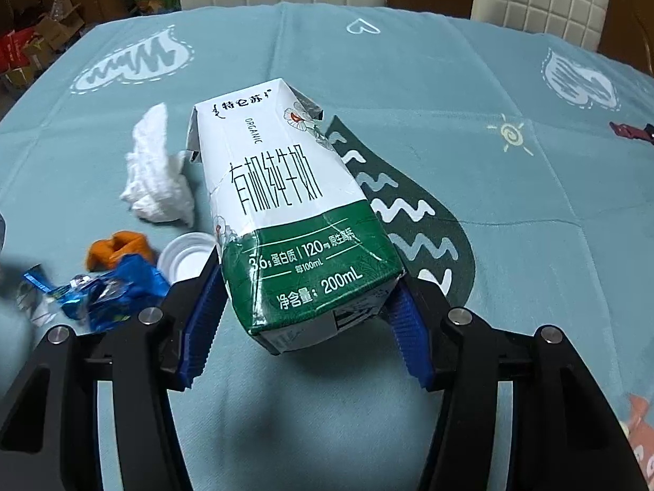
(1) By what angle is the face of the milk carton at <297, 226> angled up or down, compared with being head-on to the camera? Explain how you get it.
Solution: Normal (right, down, forward): x=0.07, y=-0.43, z=-0.90
Result: Up by 29°
